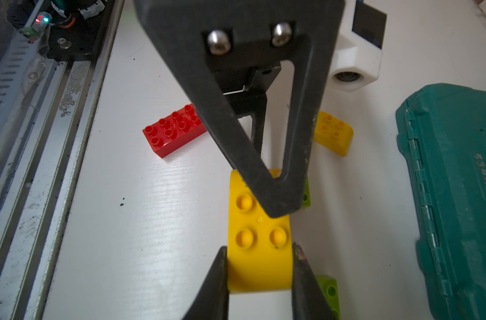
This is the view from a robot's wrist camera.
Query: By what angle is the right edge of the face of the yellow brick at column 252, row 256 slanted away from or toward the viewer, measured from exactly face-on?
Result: 0 deg
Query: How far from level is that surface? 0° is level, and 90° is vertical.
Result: 5 deg
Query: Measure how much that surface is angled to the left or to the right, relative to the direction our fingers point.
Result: 4 deg right
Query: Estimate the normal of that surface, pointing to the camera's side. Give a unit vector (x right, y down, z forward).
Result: (-0.05, -0.27, -0.96)
